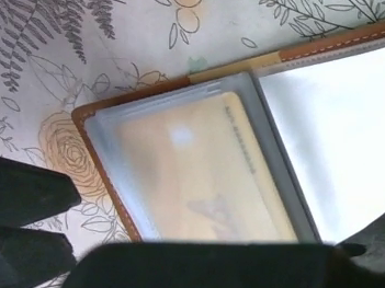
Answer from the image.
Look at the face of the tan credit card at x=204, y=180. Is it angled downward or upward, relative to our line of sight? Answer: Downward
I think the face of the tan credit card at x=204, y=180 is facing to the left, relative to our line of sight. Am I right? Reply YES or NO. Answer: YES
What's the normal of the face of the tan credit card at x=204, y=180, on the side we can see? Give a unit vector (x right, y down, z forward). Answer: (-0.60, 0.35, -0.72)
